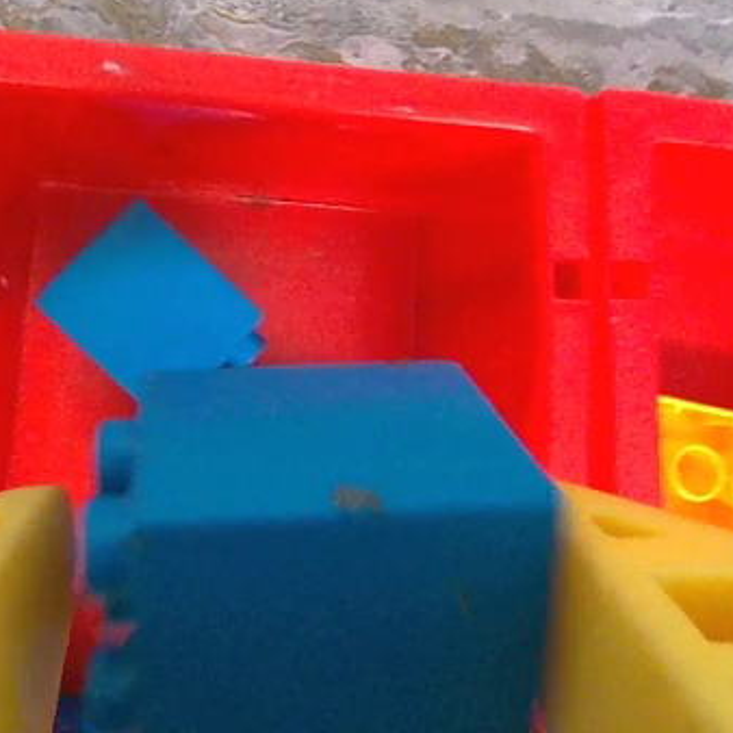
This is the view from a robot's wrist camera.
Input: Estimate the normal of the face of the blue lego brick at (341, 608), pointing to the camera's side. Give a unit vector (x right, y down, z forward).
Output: (0.20, 0.35, -0.92)
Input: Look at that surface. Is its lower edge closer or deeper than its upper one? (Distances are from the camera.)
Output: Deeper
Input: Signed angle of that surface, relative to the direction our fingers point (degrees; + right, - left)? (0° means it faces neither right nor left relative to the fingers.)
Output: 7
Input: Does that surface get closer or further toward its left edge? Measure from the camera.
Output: Closer
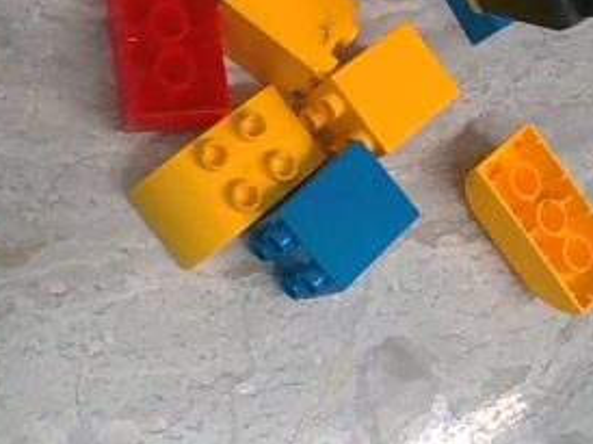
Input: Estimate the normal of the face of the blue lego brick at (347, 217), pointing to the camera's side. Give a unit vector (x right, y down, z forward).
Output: (0.35, -0.14, -0.93)
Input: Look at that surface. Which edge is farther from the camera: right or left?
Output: The right edge
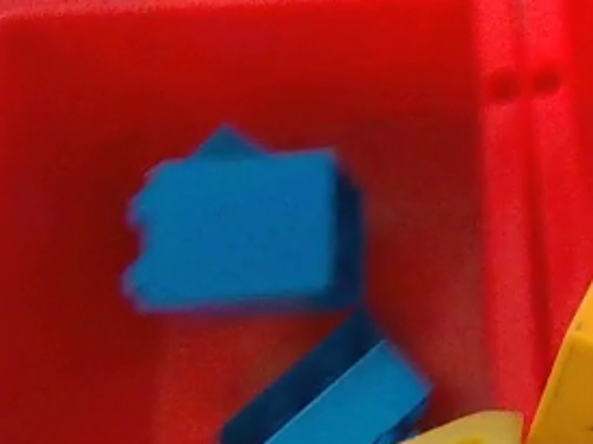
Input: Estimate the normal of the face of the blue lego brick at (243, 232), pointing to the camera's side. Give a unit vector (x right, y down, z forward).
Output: (-0.31, -0.21, -0.93)
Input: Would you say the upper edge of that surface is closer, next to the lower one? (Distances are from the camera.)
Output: No
